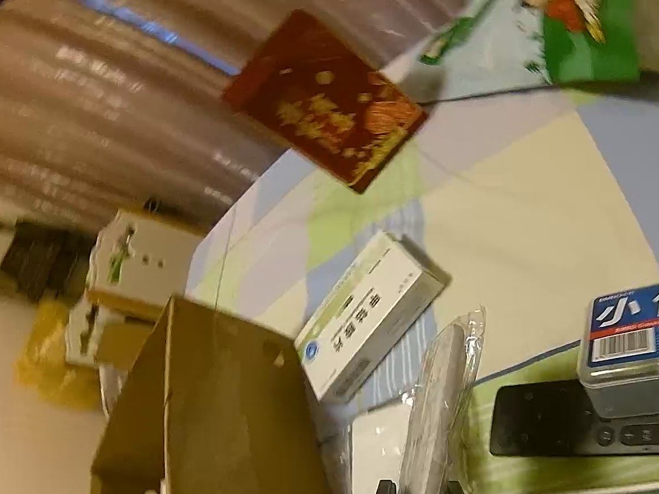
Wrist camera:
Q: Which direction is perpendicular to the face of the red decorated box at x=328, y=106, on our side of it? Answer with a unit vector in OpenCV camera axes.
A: (0.27, 0.45, -0.85)
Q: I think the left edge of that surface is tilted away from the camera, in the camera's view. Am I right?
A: no
